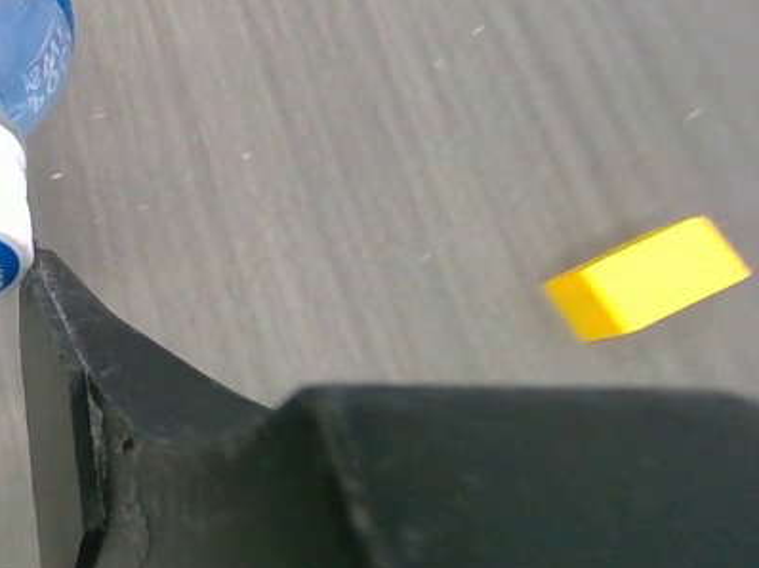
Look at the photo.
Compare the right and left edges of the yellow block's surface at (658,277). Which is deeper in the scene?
The right edge

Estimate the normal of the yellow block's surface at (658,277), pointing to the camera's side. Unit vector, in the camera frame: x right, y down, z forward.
[0.38, -0.23, -0.90]

